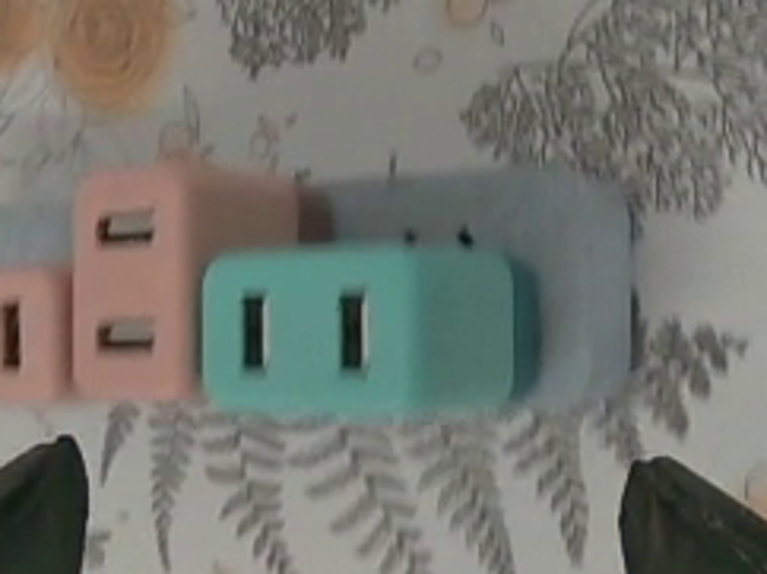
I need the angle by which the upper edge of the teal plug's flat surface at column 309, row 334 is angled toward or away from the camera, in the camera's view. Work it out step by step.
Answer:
Normal (right, down, forward): (-0.48, -0.05, -0.88)
Result: 1° away from the camera
